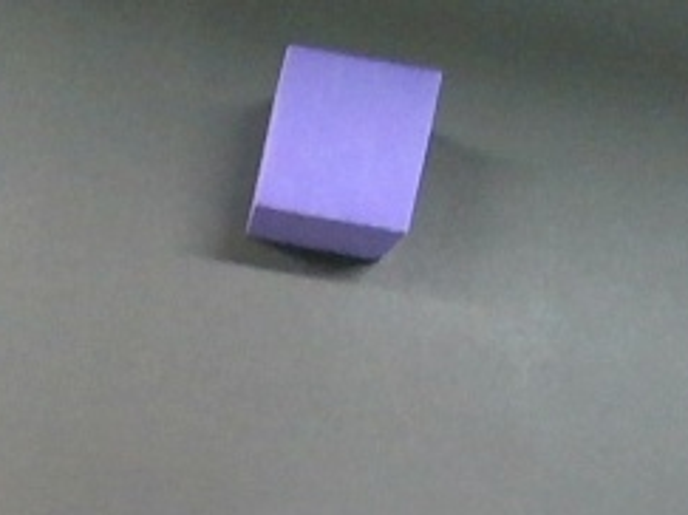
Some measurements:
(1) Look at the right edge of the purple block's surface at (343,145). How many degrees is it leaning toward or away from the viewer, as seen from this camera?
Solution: 6° away
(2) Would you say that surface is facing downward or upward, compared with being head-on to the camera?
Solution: Up
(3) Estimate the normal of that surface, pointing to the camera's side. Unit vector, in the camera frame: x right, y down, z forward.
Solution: [0.11, -0.16, -0.98]
